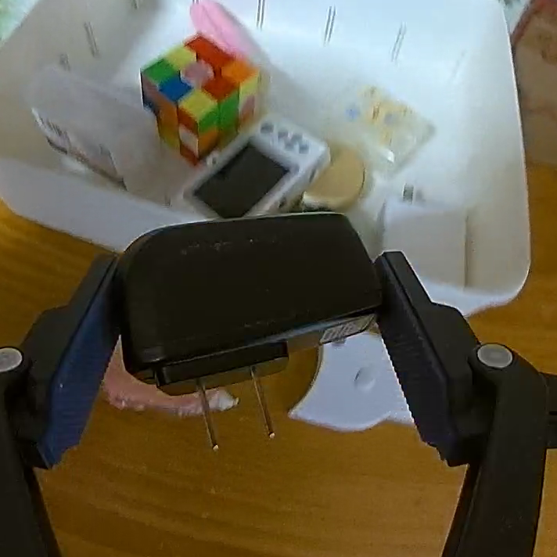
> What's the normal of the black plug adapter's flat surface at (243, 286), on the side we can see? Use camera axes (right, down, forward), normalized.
x=0.03, y=-0.42, z=-0.91
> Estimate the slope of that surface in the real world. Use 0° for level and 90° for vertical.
5°
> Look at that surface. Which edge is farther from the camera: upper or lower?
the upper edge
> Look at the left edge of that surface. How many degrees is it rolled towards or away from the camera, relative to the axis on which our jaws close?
away from the camera by 1°
